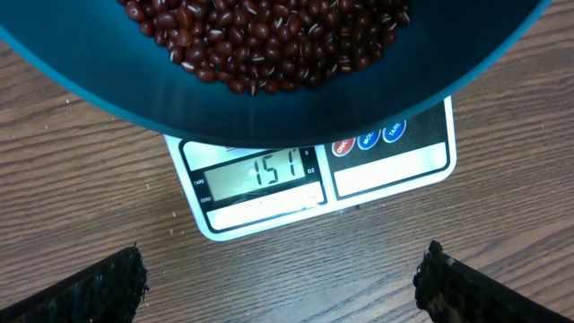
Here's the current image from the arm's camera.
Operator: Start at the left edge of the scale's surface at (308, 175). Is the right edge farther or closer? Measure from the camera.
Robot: farther
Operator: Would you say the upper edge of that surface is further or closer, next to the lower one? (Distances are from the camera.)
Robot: closer
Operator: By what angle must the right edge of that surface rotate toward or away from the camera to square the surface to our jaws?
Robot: turn it toward the camera by 5°
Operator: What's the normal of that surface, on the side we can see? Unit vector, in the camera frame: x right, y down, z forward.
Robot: (0.07, 0.23, -0.97)
